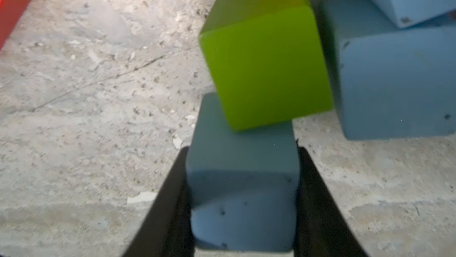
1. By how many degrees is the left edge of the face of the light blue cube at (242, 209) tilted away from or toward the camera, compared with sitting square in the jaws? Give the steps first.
Normal (right, down, forward): (-0.09, 0.55, -0.83)
Line between the fingertips: (1.00, 0.02, -0.04)
Result: away from the camera by 3°
